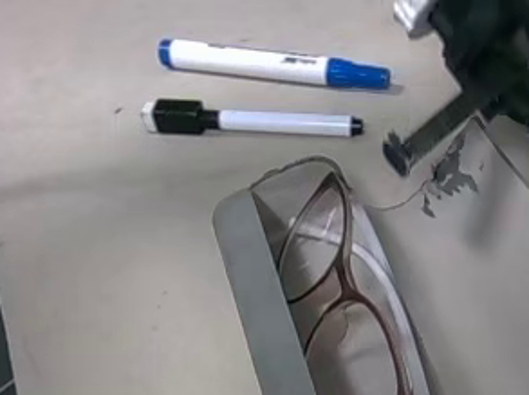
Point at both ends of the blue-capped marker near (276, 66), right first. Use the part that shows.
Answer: (389, 80) and (159, 52)
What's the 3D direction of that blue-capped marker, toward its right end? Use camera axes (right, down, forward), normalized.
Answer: x=0.90, y=0.14, z=-0.41
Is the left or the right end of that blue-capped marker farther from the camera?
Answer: the left end
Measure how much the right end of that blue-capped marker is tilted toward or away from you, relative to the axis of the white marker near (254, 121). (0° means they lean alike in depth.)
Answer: 10° toward me
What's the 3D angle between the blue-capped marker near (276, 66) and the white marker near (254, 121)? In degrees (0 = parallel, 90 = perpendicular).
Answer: 11°
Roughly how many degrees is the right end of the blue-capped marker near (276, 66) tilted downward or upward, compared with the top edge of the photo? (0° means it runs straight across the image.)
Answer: 7° downward
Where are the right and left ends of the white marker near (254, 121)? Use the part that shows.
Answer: (362, 127) and (141, 115)
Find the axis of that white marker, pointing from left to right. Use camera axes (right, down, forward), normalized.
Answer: x=0.97, y=0.05, z=-0.25
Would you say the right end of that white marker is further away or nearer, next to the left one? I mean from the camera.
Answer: nearer
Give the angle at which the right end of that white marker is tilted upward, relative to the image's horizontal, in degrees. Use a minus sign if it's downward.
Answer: -3
